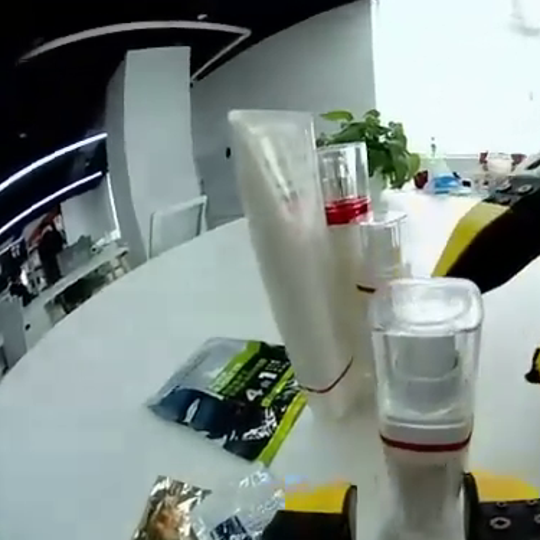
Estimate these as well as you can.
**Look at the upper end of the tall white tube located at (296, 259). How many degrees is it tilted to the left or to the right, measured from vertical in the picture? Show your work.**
Ends: upper (268, 101); lower (343, 415)
Result: To the left by 13 deg

